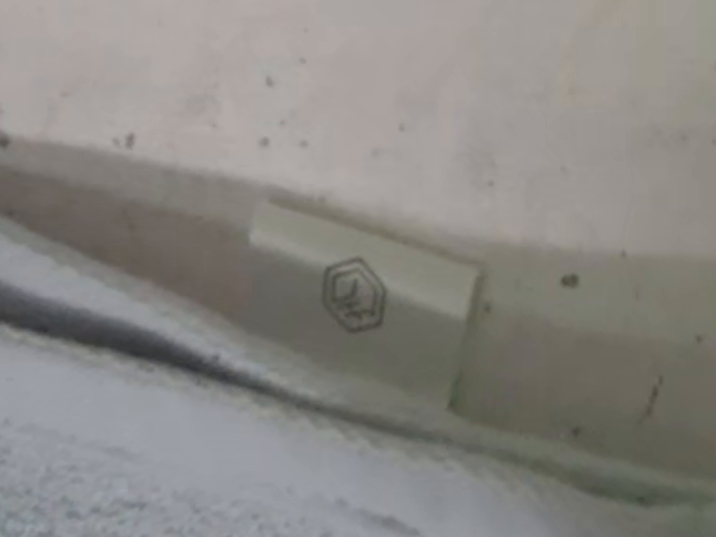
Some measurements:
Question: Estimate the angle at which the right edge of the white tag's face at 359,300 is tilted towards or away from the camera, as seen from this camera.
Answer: Towards the camera by 23 degrees

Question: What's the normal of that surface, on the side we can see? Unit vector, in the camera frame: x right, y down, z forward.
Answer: x=-0.39, y=0.09, z=-0.92

